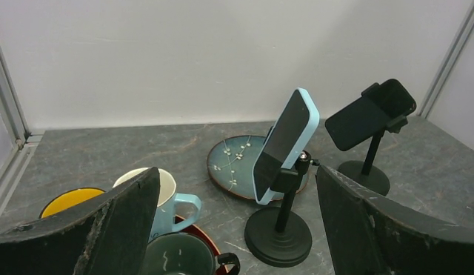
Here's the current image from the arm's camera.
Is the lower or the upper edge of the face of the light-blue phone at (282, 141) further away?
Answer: Upper.
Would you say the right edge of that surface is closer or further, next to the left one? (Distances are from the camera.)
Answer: Closer.
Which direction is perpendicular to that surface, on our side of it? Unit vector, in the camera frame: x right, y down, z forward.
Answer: [-0.93, -0.31, -0.21]
